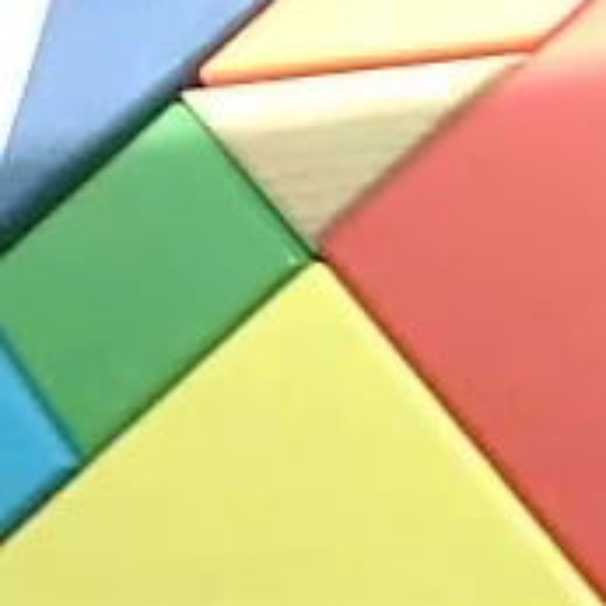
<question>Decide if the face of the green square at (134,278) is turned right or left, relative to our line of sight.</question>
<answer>Left</answer>
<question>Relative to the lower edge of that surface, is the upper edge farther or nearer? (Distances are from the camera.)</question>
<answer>Farther</answer>
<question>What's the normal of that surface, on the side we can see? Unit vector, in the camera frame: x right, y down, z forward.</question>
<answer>[-0.60, -0.42, -0.68]</answer>
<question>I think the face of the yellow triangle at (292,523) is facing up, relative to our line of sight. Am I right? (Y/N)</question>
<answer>Y</answer>
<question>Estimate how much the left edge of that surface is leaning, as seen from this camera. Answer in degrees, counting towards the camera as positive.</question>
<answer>-41</answer>
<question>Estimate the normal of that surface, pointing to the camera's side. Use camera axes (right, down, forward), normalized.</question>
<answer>[-0.61, -0.41, -0.68]</answer>
